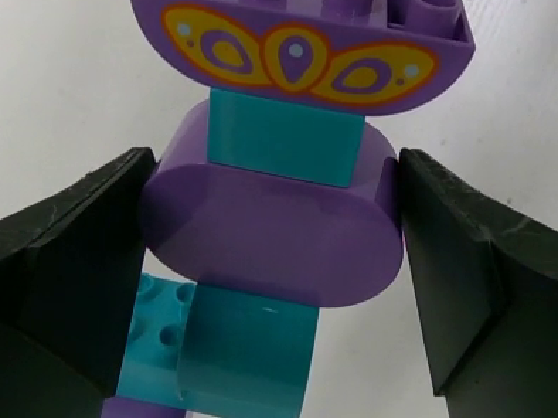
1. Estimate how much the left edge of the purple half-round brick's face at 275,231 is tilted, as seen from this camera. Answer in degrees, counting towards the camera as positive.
-12
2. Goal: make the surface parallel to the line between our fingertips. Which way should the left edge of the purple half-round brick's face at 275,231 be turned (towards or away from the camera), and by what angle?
Turn it towards the camera by 8°.
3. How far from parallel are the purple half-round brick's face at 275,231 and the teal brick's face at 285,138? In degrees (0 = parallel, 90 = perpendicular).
4°.
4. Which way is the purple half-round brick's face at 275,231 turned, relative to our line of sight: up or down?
Down.
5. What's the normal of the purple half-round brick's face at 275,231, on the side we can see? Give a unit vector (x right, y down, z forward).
[-0.16, 0.63, -0.76]
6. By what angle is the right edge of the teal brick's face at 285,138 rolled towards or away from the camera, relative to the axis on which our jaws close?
Towards the camera by 8°.
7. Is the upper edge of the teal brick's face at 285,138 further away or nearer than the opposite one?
Nearer.
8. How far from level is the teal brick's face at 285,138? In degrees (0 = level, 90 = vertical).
35°.
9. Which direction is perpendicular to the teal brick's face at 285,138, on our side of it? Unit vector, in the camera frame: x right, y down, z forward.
[-0.16, 0.68, -0.72]
